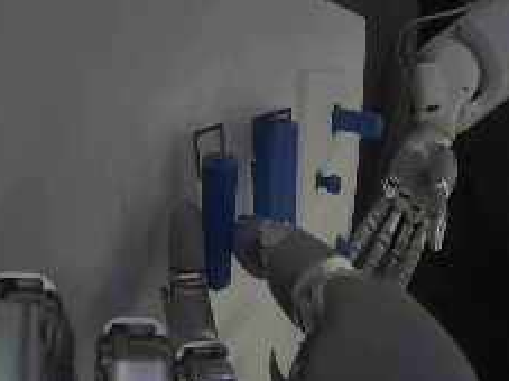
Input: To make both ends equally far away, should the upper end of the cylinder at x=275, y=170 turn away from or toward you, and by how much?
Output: Turn it 8 degrees away from me
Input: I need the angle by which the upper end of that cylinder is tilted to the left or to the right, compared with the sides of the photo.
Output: 1 degree to the right
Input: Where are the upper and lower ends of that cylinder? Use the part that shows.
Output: x=275, y=117 and x=274, y=222
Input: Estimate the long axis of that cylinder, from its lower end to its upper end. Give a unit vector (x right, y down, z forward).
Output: [0.00, -0.98, -0.18]
